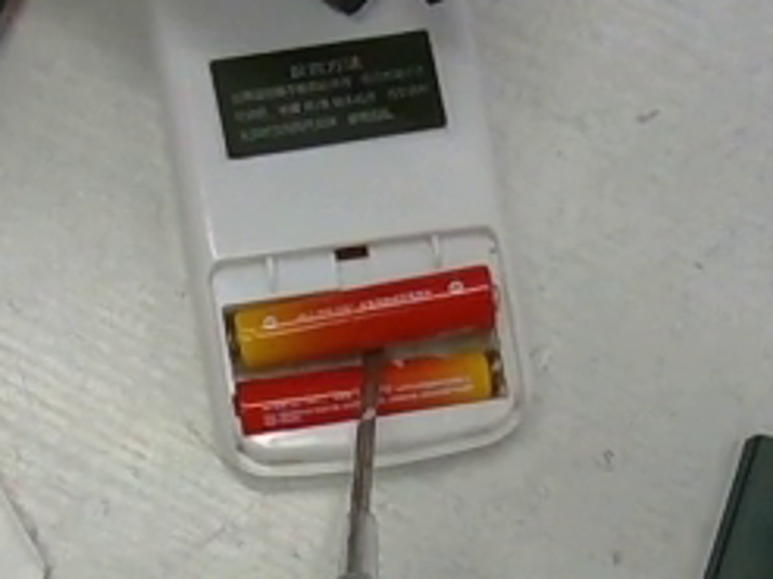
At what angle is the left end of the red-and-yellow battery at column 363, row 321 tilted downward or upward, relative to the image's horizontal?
12° downward
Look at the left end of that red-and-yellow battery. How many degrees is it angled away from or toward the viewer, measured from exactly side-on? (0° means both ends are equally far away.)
3° toward the viewer
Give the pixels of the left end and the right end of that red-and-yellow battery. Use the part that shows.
column 232, row 349 and column 495, row 294
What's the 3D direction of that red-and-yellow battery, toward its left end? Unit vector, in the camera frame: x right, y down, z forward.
(-0.98, 0.20, -0.07)
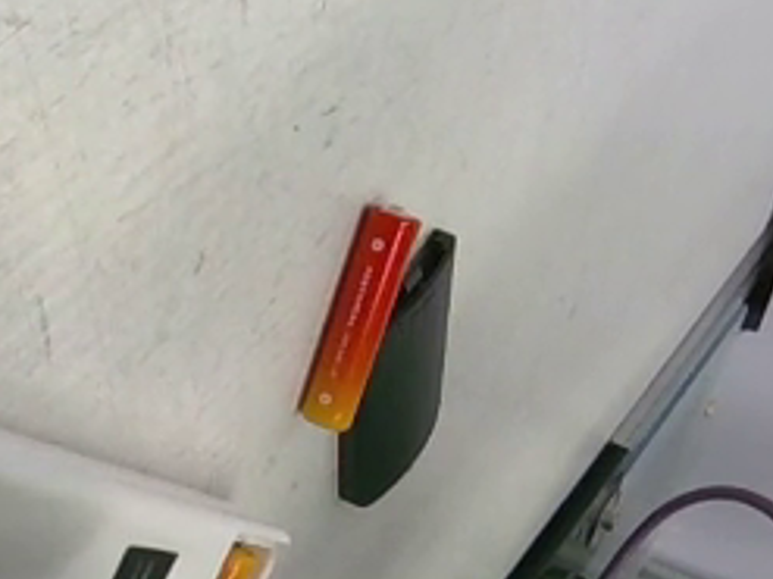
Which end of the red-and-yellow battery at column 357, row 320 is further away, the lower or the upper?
The lower end
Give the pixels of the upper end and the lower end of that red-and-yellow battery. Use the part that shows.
column 393, row 210 and column 323, row 427
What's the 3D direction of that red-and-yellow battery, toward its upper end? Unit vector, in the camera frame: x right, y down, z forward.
(0.29, -0.94, -0.16)
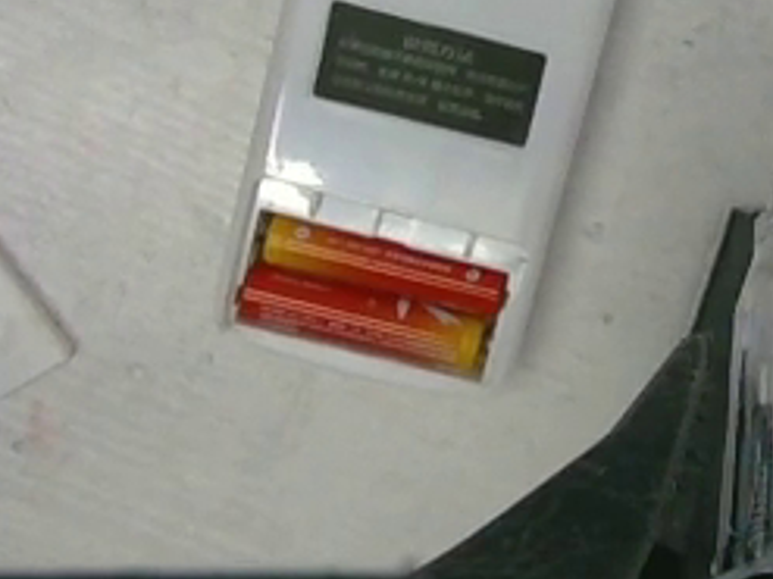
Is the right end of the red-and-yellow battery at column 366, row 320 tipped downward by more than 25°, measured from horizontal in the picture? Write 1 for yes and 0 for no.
0
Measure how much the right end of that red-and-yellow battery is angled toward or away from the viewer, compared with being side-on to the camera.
6° toward the viewer
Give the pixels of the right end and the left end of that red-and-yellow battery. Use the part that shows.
column 484, row 347 and column 240, row 291
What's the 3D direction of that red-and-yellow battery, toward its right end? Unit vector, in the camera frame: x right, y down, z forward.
(0.96, 0.25, -0.09)
